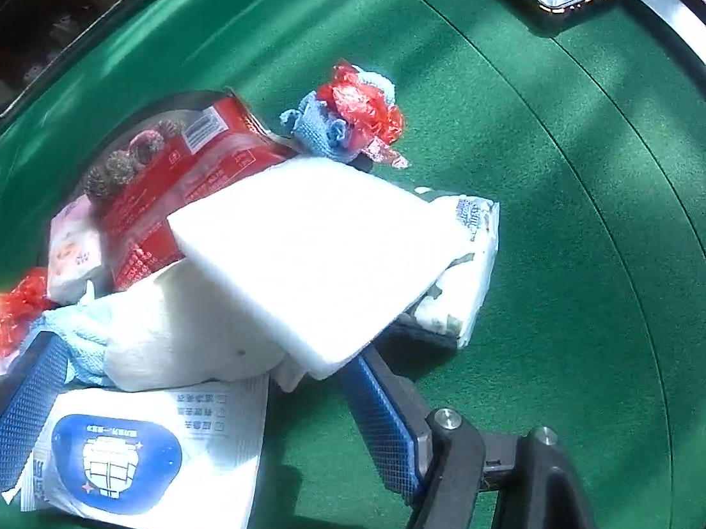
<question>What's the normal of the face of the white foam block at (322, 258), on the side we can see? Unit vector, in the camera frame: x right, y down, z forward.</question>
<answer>x=0.02, y=-0.68, z=-0.73</answer>
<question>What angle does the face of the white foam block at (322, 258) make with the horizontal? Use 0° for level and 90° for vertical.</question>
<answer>26°.</answer>
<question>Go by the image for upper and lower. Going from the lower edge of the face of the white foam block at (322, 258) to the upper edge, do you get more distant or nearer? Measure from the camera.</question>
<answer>More distant.</answer>
